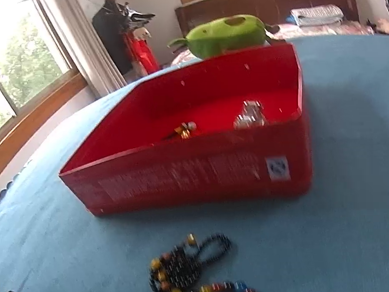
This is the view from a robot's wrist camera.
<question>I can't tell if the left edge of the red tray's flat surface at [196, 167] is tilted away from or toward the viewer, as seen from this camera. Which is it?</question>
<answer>away from the viewer</answer>
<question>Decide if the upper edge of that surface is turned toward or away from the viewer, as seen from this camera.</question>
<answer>toward the viewer</answer>
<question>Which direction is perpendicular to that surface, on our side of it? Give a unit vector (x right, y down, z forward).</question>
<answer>[-0.27, 0.56, -0.78]</answer>
